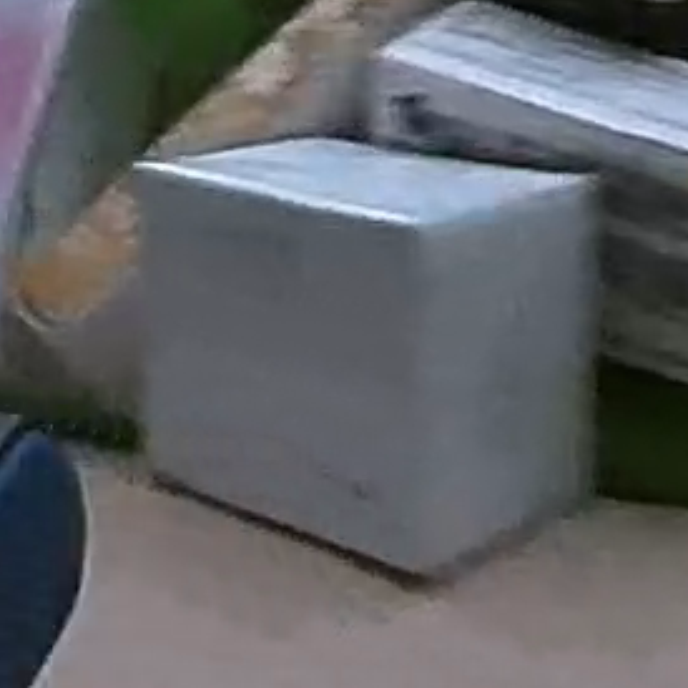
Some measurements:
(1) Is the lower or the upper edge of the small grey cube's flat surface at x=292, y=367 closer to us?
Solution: upper
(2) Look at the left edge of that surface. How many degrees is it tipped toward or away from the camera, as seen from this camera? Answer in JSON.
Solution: {"direction": "away", "degrees": 40}
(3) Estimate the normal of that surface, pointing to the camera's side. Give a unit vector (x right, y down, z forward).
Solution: [-0.59, 0.26, -0.76]
